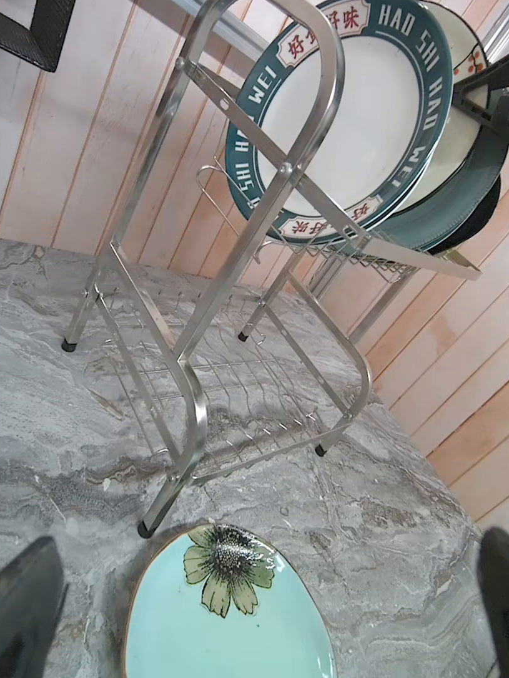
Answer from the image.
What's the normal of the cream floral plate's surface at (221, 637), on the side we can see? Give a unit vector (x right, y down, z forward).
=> [0.54, -0.63, -0.56]
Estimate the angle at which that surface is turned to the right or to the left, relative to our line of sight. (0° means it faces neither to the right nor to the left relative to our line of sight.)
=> right by 30 deg
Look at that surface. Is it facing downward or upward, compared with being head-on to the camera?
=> up
